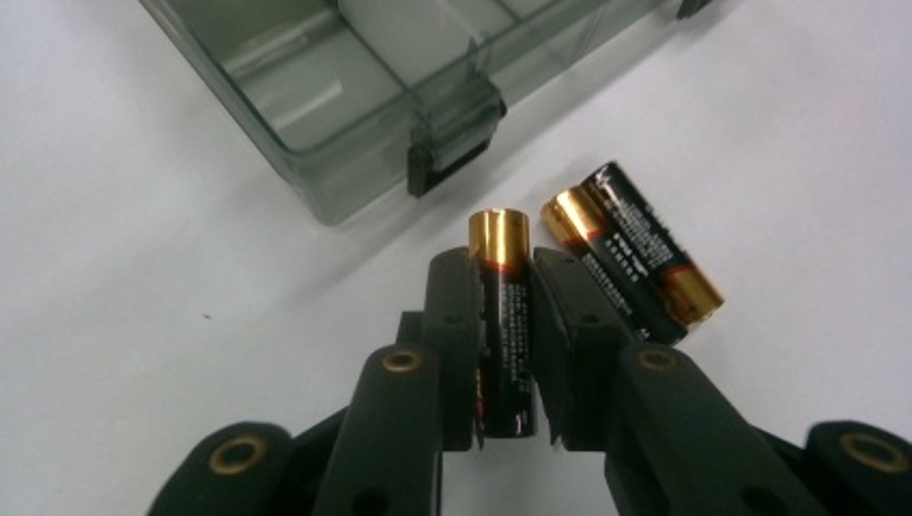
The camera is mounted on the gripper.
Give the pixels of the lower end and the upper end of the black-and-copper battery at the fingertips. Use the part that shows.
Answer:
511,437 and 503,208
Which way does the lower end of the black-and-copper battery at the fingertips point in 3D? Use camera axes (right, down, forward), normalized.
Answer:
[0.01, 0.97, -0.24]
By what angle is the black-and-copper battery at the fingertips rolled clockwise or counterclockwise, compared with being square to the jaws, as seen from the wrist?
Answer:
1° counterclockwise
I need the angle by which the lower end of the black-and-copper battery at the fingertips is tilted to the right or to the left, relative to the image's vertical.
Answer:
2° to the right
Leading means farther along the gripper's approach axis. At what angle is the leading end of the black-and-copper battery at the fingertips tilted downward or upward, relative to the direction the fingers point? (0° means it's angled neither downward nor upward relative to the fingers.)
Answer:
58° upward
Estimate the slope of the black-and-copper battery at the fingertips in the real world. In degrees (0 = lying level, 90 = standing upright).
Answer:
3°
